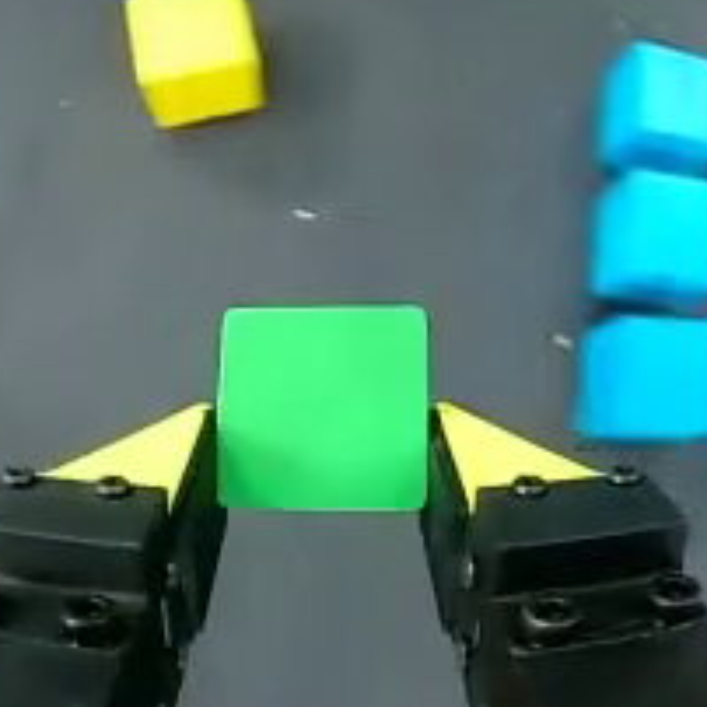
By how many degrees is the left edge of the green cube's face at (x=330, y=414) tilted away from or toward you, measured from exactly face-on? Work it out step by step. Normal (right, down, forward): x=0.00, y=-0.11, z=-0.99
Result: Away by 2 deg
